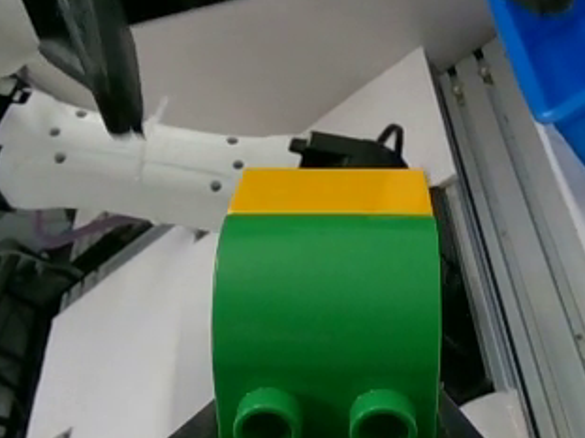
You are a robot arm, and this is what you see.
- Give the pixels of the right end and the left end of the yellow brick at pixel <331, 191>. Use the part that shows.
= <431, 191> and <229, 191>
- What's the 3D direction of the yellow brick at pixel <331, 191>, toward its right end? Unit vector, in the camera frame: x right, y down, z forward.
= x=1.00, y=-0.01, z=-0.05
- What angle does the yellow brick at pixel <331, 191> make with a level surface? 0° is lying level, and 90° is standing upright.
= 40 degrees
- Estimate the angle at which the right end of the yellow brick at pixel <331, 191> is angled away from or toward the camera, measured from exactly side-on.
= 0 degrees
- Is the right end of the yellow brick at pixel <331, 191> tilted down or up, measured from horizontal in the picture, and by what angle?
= 0 degrees
